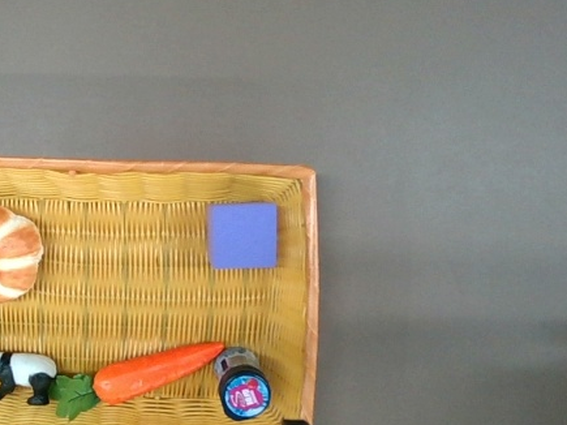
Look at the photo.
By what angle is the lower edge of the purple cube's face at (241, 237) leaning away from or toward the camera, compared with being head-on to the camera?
away by 5°

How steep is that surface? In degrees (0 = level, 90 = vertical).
1°

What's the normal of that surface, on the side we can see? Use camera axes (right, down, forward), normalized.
[0.21, 0.03, -0.98]

